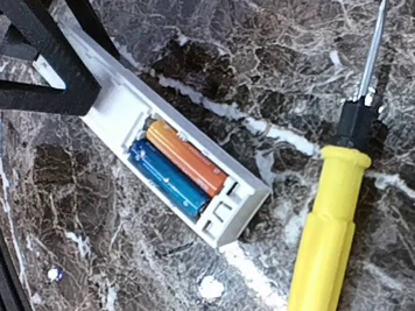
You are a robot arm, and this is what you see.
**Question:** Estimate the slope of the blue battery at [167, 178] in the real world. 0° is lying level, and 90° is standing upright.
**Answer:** 15°

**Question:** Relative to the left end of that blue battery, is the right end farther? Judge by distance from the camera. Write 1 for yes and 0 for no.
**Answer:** 0

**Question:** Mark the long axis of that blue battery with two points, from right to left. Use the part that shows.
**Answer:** [202, 211] and [133, 144]

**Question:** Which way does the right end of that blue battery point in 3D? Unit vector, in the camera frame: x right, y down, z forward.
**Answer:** x=0.70, y=0.62, z=-0.36

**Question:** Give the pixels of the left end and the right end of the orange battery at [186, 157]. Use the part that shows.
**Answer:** [150, 125] and [221, 188]

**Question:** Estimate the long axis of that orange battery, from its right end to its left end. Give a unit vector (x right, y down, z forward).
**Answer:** x=-0.71, y=-0.61, z=0.36

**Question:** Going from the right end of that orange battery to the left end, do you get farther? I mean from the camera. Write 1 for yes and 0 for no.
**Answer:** 1

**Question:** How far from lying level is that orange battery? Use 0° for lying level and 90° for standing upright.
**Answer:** 16°

